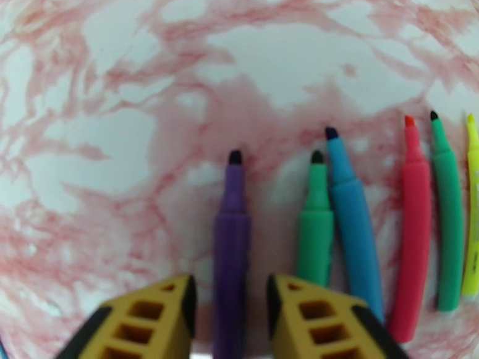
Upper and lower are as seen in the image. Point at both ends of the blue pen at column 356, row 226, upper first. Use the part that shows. column 328, row 126 and column 370, row 325
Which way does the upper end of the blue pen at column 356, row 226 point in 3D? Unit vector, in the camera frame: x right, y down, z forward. x=-0.22, y=-0.96, z=0.17
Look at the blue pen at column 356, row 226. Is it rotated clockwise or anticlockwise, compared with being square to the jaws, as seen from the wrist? anticlockwise
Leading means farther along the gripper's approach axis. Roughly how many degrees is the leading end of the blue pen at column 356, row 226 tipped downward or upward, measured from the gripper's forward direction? 48° up
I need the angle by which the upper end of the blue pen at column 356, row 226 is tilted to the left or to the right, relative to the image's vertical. 12° left
